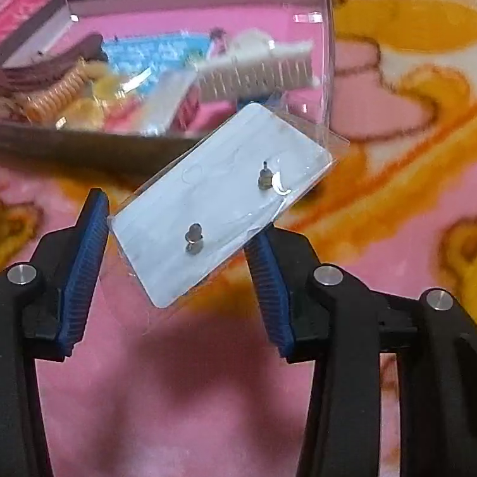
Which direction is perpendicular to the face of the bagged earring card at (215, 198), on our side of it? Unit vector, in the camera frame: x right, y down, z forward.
x=-0.24, y=-0.39, z=-0.89
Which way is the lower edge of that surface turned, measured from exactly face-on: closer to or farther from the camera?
closer to the camera
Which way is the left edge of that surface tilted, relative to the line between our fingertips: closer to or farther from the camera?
farther from the camera
